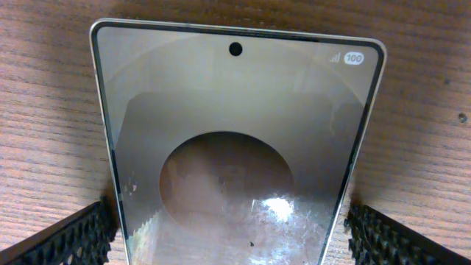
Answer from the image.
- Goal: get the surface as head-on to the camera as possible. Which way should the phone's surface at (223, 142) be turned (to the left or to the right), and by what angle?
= Turn it 4° to the right.
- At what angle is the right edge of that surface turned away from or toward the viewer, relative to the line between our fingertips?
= 1° toward the viewer.
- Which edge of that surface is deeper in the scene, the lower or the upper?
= The lower edge.
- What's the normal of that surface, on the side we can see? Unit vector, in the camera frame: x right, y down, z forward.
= [-0.02, 0.41, -0.91]
